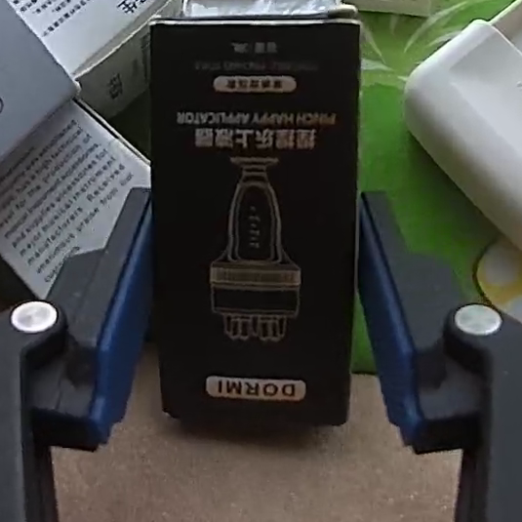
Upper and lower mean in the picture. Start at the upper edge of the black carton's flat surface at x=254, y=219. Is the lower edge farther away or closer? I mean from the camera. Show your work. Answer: Normal (right, down, forward): [-0.11, 0.31, -0.94]
Result: Farther away.
